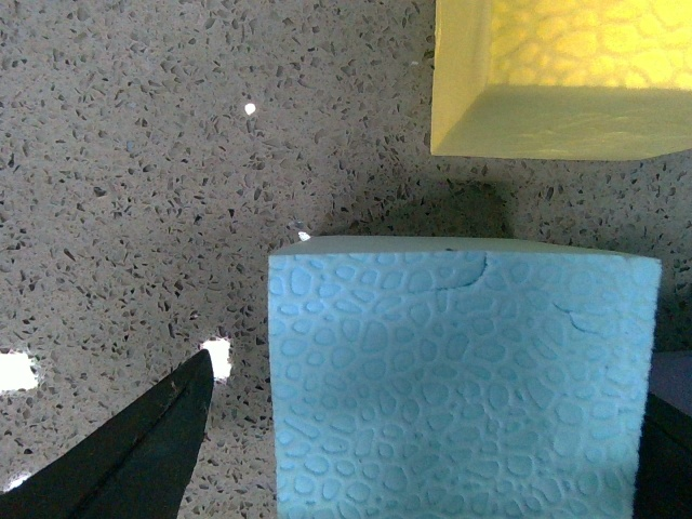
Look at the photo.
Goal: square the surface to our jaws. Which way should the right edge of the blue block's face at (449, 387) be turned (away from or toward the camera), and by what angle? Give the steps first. Normal (right, down, forward): x=-0.05, y=0.07, z=-1.00
Line between the fingertips: x=1.00, y=0.02, z=0.00
Result: turn it away from the camera by 3°
